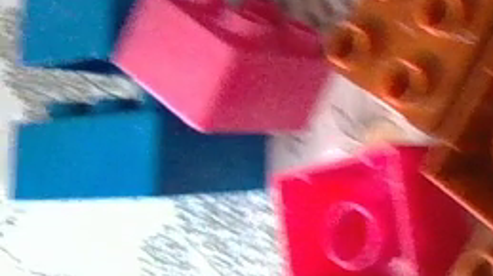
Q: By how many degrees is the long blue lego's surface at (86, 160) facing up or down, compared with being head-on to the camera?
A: 1° down
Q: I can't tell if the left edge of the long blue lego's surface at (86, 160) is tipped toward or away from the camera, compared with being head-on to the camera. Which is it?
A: away from the camera
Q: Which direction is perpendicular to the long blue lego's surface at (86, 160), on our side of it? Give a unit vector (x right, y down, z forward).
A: [-0.73, 0.00, -0.69]
